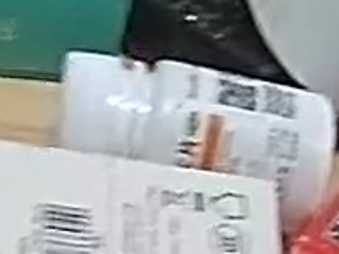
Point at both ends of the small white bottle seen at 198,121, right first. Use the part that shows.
337,148 and 58,95
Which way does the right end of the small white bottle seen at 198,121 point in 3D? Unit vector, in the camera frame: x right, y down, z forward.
[0.98, 0.19, 0.09]
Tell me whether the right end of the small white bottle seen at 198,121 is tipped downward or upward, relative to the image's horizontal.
down
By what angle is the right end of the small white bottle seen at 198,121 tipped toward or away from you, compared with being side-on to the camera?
away by 6°
